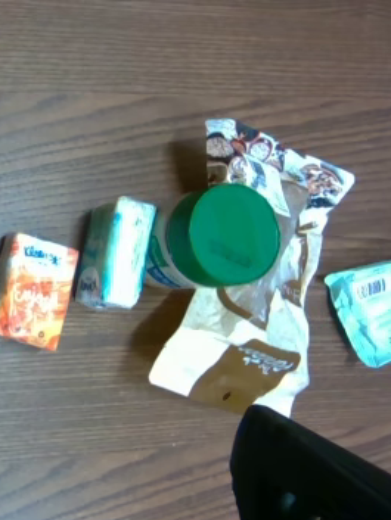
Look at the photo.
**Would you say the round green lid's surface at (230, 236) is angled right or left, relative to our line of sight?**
right

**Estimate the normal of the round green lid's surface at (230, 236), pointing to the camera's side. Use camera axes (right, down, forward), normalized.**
x=0.59, y=-0.07, z=-0.80

